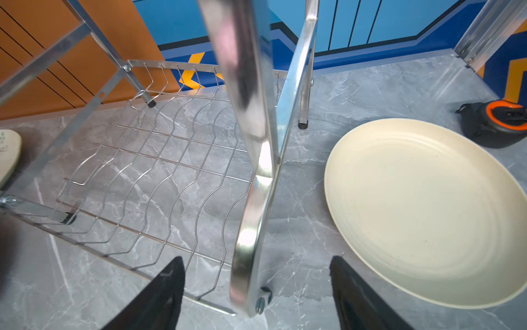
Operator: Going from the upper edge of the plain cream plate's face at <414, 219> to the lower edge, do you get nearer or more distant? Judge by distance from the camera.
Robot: Nearer
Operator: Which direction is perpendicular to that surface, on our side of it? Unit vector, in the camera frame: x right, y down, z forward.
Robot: [-0.11, -0.45, -0.89]
